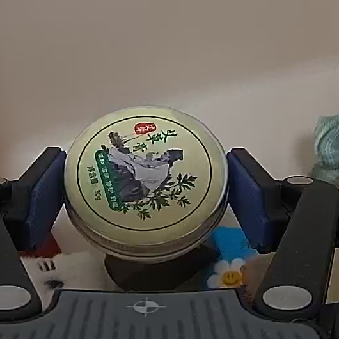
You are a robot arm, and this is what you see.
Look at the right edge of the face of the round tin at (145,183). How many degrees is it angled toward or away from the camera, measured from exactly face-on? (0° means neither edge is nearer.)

3 deg toward

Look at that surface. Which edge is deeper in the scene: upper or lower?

upper

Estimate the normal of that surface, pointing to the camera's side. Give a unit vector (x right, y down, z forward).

x=-0.01, y=-0.42, z=-0.91

